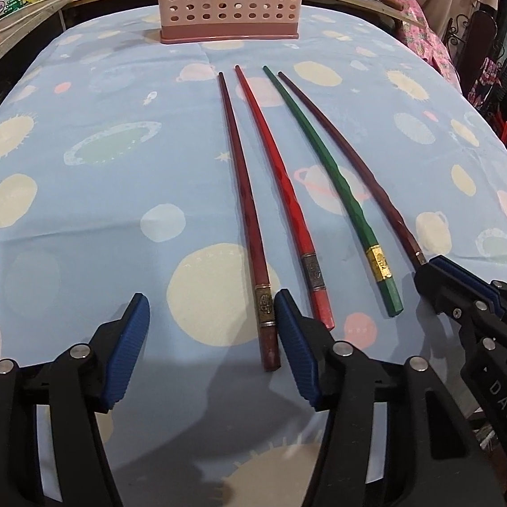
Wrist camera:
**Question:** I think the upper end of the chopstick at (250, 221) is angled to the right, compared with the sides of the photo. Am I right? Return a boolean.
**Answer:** False

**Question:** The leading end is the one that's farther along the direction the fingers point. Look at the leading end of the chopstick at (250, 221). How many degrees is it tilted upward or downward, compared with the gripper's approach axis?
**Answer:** Up by 43 deg

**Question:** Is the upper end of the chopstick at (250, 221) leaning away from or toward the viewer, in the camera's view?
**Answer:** Away

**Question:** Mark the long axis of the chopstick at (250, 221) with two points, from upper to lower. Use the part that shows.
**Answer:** (220, 72) and (272, 371)

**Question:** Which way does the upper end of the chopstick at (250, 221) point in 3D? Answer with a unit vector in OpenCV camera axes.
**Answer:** [-0.15, -0.90, 0.41]

